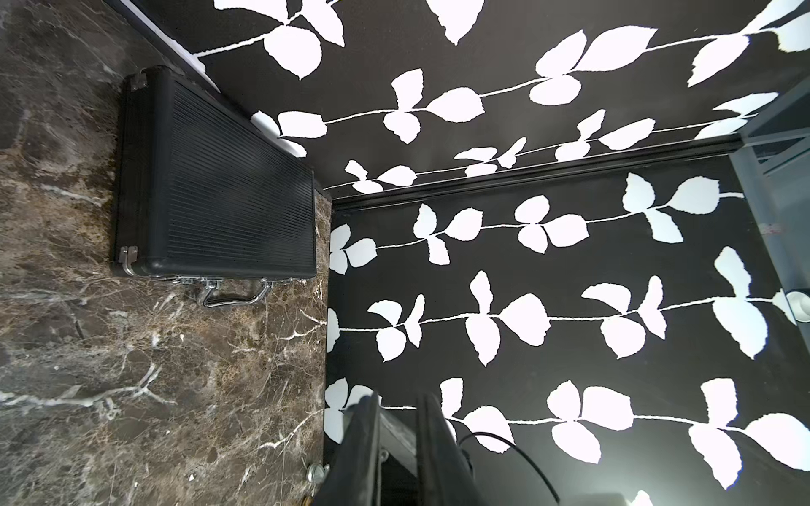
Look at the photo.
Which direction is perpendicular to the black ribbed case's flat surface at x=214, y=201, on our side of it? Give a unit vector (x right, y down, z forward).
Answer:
(0.97, -0.09, -0.23)
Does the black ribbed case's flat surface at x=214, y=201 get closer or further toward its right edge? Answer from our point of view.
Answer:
further
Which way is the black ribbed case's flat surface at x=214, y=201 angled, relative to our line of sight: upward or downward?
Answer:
up
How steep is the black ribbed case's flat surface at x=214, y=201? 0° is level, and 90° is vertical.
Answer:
1°
